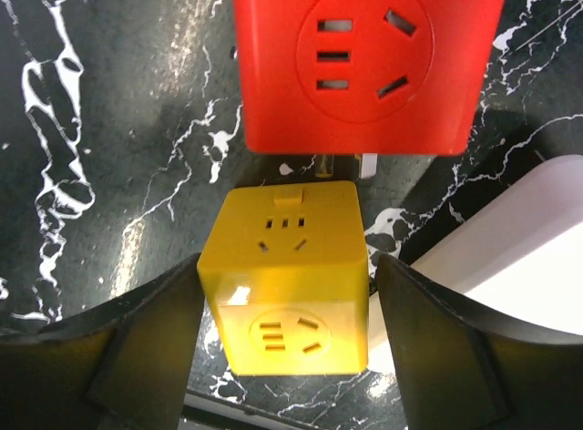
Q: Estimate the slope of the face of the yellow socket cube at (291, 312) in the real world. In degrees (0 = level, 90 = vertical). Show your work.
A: Normal (right, down, forward): (-0.09, 0.50, -0.86)
Up: (-0.07, 0.54, -0.84)
Result: 3 degrees
